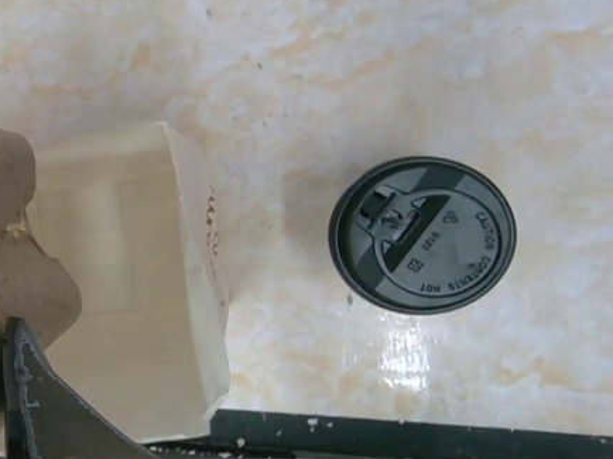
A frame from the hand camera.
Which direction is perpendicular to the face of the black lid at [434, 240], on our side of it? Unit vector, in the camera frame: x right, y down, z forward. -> (0.10, 0.02, -1.00)
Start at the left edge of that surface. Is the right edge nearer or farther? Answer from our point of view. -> farther
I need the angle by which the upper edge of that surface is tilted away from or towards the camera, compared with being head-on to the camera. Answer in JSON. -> {"direction": "towards", "degrees": 2}
